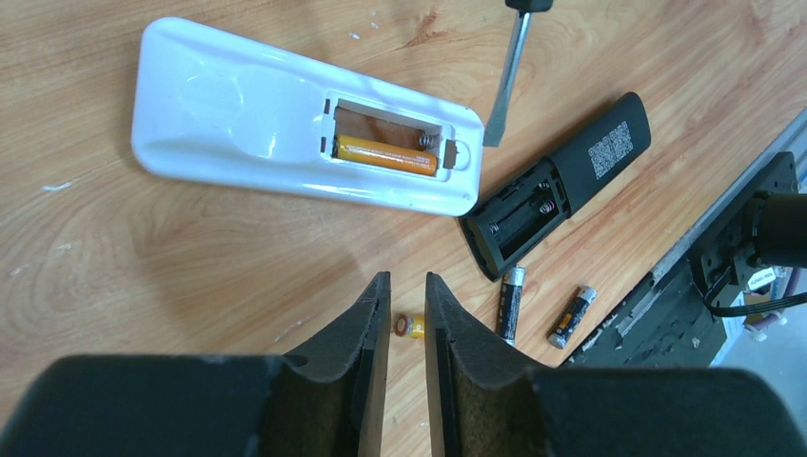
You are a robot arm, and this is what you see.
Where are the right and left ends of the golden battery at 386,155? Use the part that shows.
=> 437,165 and 334,145
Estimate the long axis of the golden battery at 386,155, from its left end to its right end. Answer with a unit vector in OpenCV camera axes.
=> x=0.88, y=0.10, z=0.46
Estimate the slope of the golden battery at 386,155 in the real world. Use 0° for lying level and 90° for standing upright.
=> 3°.
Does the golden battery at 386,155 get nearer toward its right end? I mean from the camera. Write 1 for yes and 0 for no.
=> 0
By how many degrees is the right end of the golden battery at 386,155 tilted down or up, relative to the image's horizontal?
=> 11° down.
